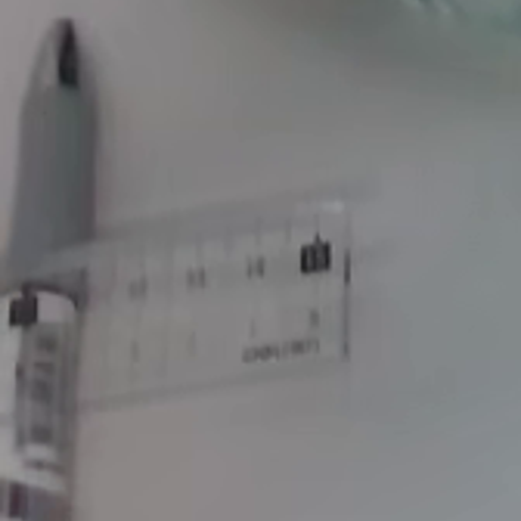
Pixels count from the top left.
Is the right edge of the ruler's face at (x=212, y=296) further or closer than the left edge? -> closer
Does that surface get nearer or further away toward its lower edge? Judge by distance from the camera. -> nearer
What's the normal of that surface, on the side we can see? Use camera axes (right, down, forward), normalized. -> [-0.37, -0.41, -0.83]
